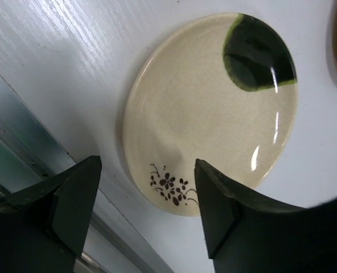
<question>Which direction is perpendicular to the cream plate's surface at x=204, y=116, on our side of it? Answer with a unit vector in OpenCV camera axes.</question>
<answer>(0.42, 0.30, -0.86)</answer>
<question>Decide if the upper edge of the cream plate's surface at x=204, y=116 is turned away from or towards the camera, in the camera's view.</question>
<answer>Towards the camera</answer>
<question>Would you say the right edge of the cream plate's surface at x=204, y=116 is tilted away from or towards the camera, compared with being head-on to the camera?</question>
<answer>Away from the camera</answer>
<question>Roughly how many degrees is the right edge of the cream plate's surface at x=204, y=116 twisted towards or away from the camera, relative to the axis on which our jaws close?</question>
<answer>22° away from the camera</answer>
